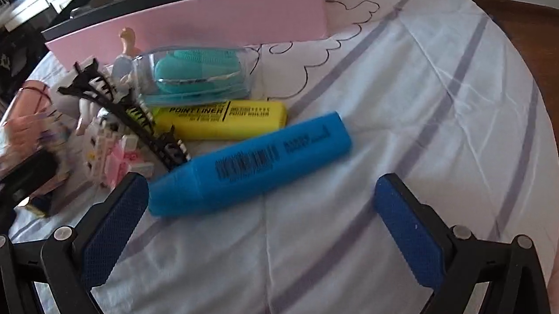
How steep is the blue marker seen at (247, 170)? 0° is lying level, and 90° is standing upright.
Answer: 2°
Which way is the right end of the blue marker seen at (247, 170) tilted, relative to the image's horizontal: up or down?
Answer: up
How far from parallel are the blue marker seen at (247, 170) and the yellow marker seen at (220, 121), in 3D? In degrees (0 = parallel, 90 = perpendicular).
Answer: 24°
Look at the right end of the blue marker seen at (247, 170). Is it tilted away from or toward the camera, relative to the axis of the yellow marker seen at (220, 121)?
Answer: away from the camera
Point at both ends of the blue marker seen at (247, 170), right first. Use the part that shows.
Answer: (345, 128) and (147, 206)
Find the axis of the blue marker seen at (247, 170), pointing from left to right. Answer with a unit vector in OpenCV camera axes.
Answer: x=0.92, y=-0.38, z=0.06
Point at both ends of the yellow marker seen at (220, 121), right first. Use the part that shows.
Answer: (287, 118) and (153, 122)
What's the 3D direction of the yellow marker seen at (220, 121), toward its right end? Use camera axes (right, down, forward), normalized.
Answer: x=0.99, y=-0.02, z=-0.13
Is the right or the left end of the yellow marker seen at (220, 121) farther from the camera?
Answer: the left end
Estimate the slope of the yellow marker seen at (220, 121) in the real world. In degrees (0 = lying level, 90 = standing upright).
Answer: 2°
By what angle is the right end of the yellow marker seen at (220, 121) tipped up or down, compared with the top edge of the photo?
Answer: up by 2°
